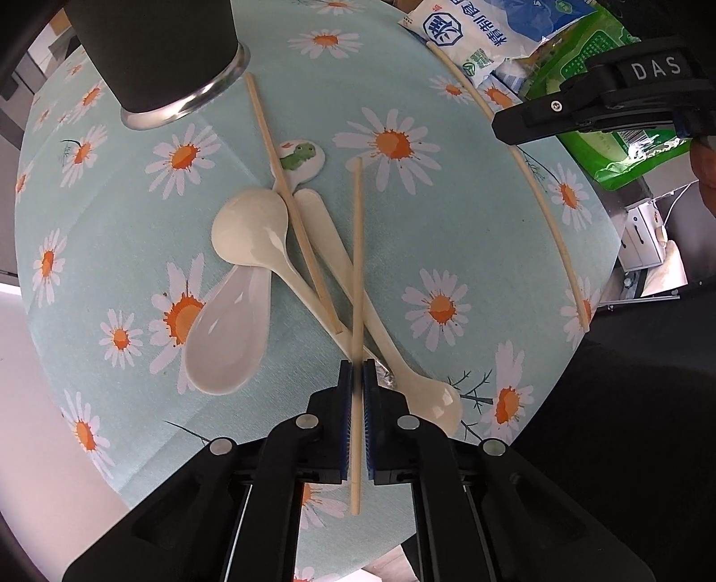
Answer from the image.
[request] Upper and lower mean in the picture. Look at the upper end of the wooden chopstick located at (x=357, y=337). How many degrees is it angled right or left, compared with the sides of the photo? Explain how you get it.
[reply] Ends: upper (x=359, y=157); lower (x=355, y=514)
Result: right by 1°
